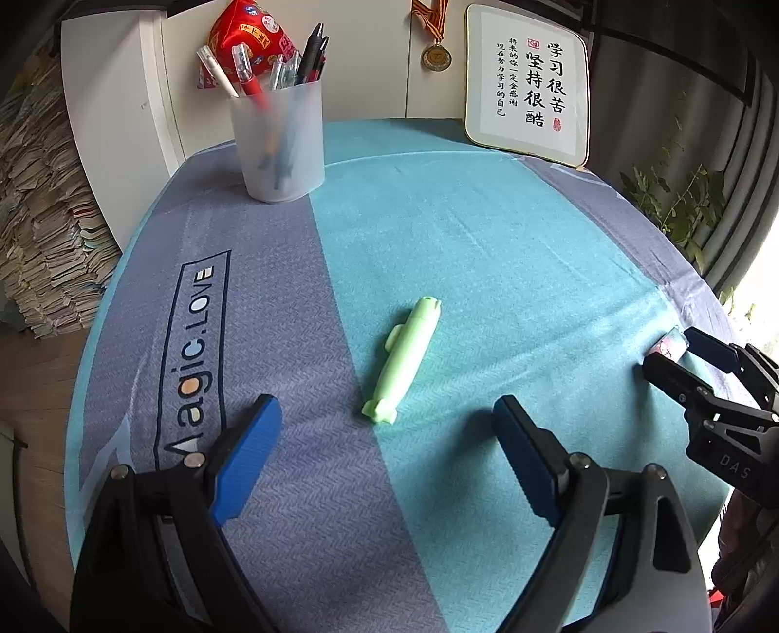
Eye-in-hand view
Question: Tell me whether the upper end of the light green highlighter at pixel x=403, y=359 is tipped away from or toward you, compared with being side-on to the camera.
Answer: away from me

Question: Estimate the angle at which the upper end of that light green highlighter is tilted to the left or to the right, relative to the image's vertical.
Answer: to the right by 24 degrees

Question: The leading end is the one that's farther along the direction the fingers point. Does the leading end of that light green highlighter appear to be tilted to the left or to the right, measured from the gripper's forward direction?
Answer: to the right

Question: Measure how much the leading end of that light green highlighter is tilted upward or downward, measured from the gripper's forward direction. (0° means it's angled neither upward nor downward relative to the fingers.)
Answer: upward by 36 degrees

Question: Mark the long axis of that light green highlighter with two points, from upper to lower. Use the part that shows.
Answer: x=431, y=296 and x=373, y=422

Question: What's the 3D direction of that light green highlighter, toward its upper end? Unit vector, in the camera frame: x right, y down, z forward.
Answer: (0.38, -0.71, 0.59)

